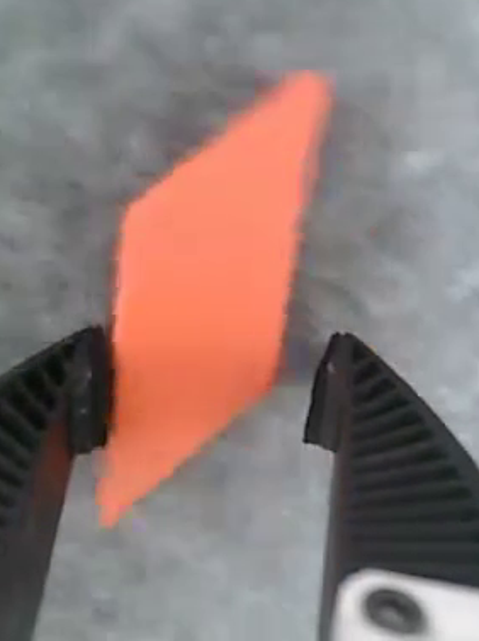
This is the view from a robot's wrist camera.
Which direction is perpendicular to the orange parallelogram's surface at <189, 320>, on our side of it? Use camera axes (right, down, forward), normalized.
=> x=0.03, y=0.31, z=-0.95
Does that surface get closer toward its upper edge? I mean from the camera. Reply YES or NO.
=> YES
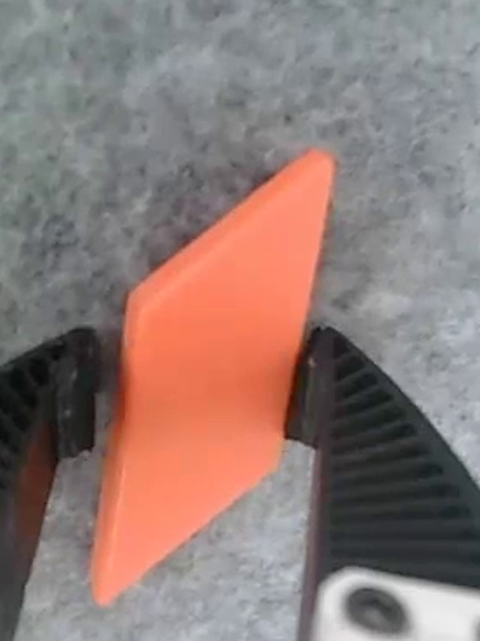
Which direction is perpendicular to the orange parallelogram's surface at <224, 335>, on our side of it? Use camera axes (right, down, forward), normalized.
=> x=0.36, y=0.35, z=-0.86
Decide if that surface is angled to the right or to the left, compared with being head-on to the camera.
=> Right
